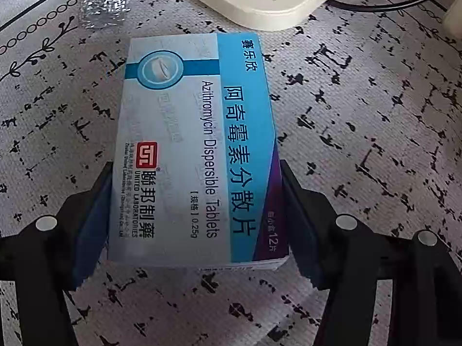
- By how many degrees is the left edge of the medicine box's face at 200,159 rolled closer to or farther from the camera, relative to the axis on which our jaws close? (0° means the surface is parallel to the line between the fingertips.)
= farther by 5 degrees
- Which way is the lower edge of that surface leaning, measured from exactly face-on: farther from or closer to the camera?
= closer
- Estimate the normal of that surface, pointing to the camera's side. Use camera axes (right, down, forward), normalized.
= [0.03, -0.30, -0.95]
